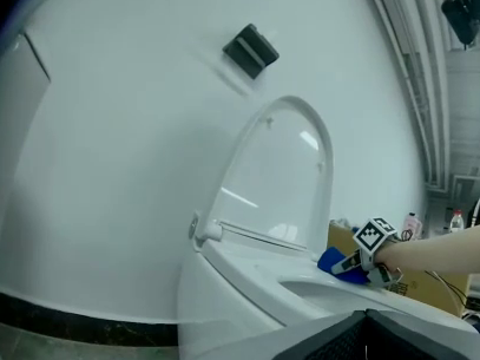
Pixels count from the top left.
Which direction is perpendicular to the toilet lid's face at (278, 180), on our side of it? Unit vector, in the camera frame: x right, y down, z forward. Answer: [0.43, -0.17, -0.89]
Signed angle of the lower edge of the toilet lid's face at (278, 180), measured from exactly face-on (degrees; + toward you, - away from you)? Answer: 11
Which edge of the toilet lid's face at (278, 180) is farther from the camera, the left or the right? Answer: the right edge
